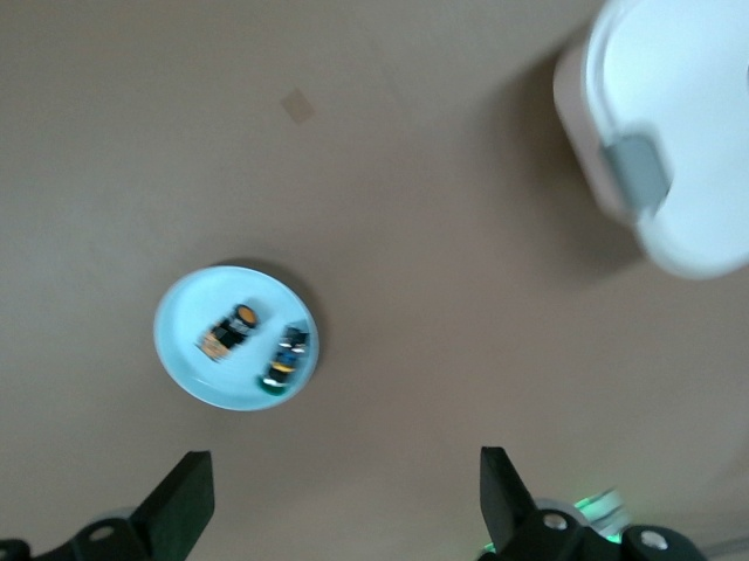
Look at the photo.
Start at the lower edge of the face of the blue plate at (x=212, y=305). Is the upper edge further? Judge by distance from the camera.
no
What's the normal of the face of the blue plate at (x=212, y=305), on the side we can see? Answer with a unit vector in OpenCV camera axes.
(0.02, 0.32, -0.95)
